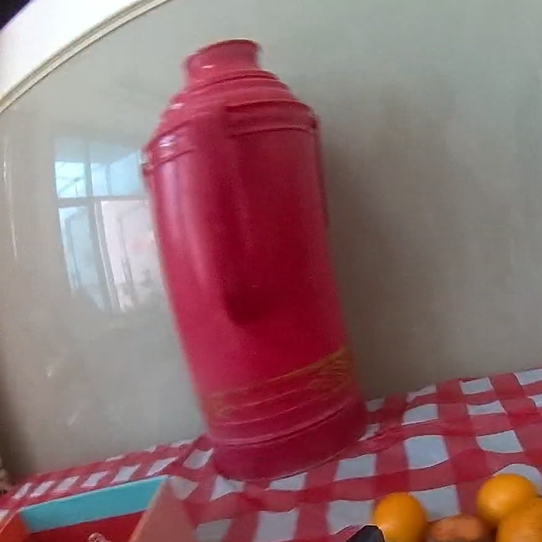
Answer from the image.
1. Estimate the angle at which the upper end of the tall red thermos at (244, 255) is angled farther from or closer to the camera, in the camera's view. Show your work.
Ends: upper (219, 41); lower (304, 467)
Axis, lower to upper (right, down, forward): (-0.24, -0.97, -0.07)
Result: Closer by 2 deg
